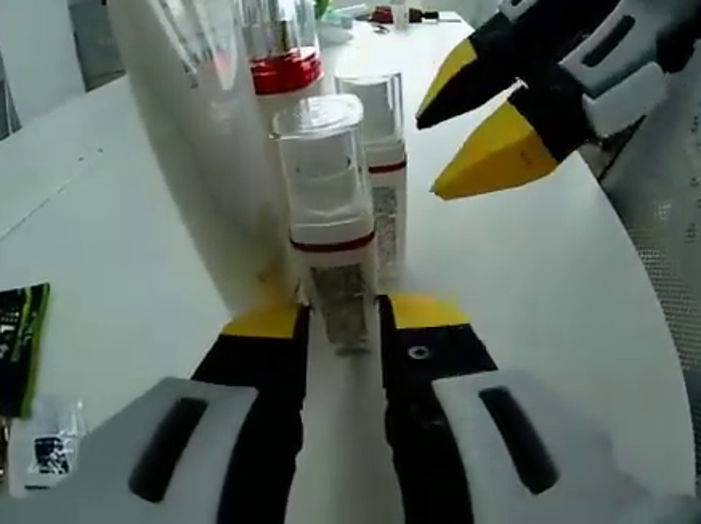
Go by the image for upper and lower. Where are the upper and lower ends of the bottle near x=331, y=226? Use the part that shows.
x=310, y=98 and x=354, y=352

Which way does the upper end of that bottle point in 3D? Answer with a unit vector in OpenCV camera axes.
[-0.11, -0.76, -0.65]

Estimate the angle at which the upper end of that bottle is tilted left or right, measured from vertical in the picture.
Left by 10 degrees.

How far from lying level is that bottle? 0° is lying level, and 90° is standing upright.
84 degrees.

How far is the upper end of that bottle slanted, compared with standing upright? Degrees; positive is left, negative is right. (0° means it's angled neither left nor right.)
2

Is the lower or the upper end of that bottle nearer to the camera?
The upper end.

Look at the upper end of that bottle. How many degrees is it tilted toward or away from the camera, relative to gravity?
Away from the camera by 6 degrees.

